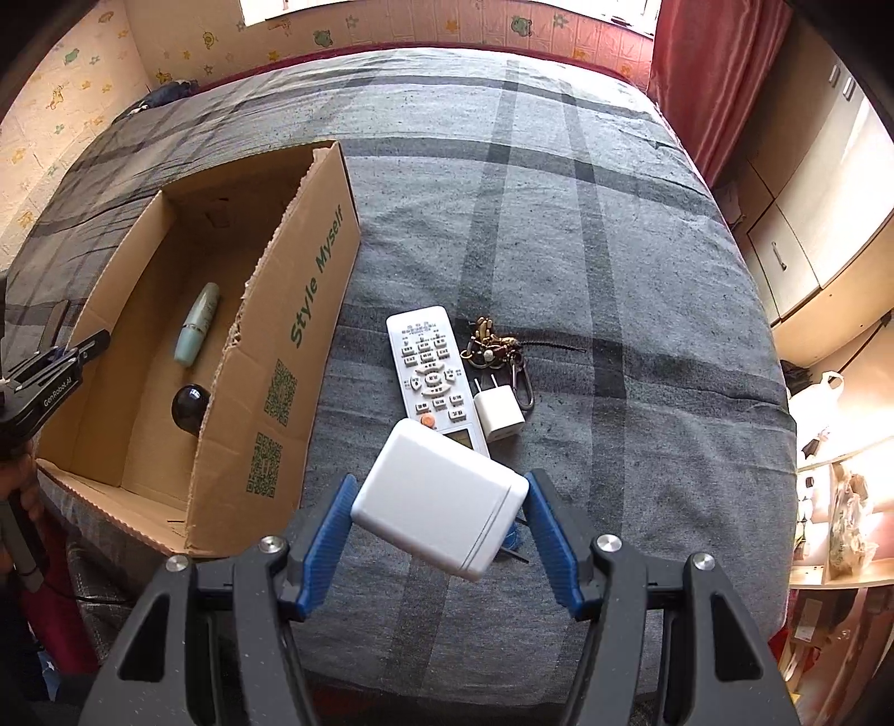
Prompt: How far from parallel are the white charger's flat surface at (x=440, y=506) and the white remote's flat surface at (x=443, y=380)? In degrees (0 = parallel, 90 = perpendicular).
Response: 4°

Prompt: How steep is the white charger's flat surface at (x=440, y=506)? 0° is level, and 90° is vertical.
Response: 5°

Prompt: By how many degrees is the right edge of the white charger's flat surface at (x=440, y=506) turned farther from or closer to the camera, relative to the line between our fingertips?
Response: closer by 3°

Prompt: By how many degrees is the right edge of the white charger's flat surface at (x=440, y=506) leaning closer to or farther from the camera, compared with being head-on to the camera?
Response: closer by 3°

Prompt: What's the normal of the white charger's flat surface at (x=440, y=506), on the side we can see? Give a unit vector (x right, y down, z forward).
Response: x=-0.03, y=-0.36, z=-0.93

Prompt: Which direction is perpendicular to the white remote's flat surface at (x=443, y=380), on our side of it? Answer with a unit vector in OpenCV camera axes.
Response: x=0.04, y=-0.39, z=-0.92

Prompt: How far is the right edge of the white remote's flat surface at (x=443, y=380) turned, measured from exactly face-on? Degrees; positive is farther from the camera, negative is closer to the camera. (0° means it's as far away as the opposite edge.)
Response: 2

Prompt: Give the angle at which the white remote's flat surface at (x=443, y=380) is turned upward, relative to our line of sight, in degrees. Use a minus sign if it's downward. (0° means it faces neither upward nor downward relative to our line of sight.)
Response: 20

